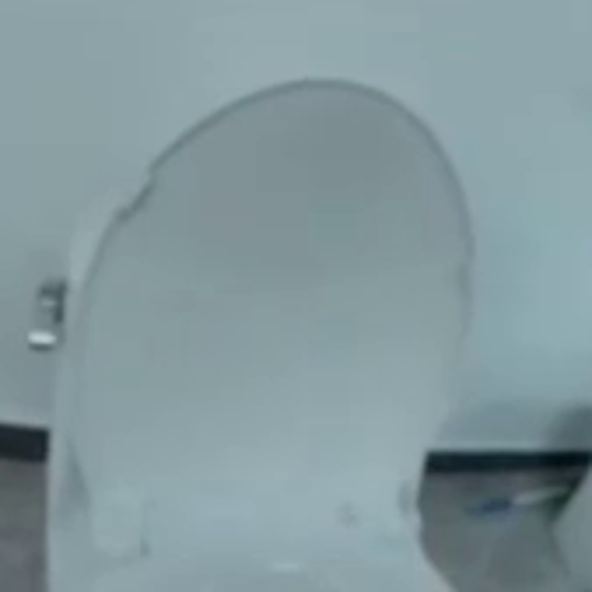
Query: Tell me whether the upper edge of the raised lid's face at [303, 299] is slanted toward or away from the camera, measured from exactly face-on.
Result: toward
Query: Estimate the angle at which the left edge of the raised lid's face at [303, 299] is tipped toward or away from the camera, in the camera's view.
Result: 10° toward
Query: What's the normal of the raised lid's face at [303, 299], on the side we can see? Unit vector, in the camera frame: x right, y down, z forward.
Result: x=0.15, y=0.42, z=-0.90
